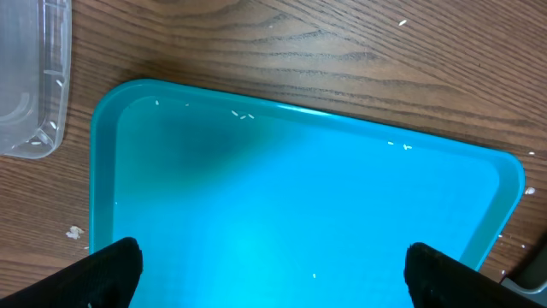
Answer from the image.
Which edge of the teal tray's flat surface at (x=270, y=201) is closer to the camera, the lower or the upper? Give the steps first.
Normal (right, down, forward): (0.10, 0.34, -0.93)
Result: upper

